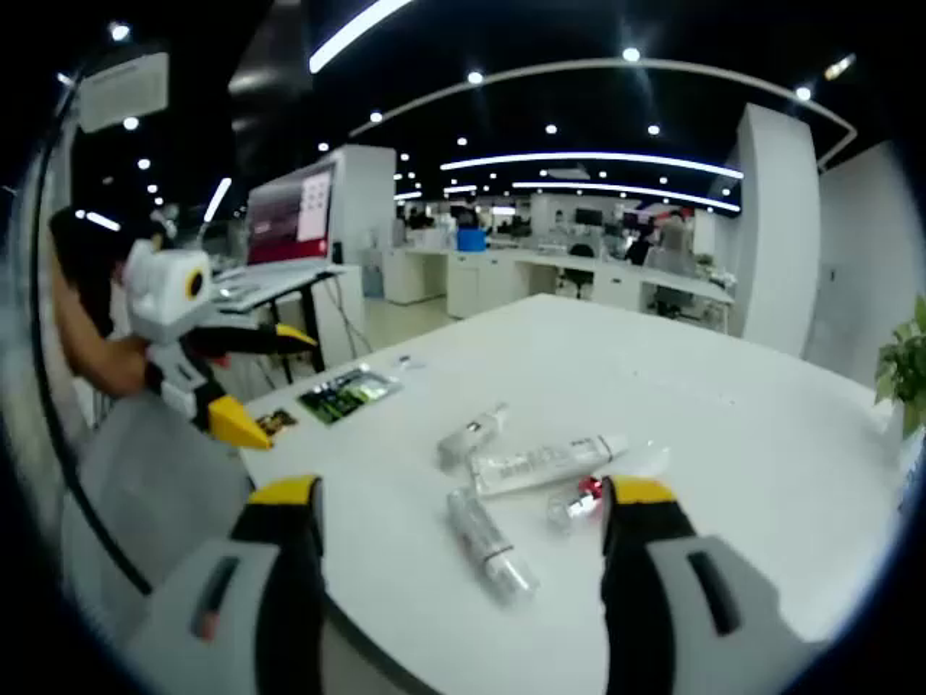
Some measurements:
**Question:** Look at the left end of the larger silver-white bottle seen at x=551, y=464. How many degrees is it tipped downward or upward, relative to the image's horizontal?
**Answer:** 12° down.

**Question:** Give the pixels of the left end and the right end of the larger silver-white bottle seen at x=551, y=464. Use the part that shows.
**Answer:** x=473, y=478 and x=627, y=444

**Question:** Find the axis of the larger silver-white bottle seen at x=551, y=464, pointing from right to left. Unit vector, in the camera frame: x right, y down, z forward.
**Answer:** [-0.99, 0.15, 0.00]

